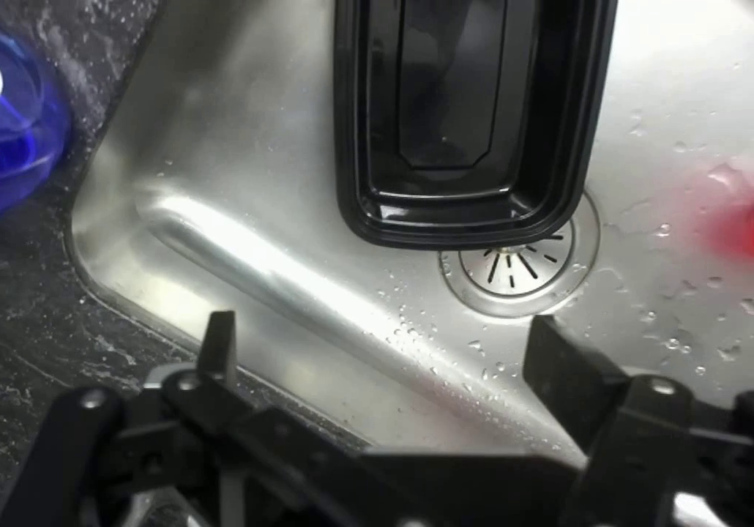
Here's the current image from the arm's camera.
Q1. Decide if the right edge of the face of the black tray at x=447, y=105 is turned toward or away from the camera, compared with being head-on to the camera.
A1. away

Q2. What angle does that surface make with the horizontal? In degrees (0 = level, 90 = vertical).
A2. 1°

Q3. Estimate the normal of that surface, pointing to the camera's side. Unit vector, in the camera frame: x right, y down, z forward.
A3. (0.11, 0.31, -0.94)

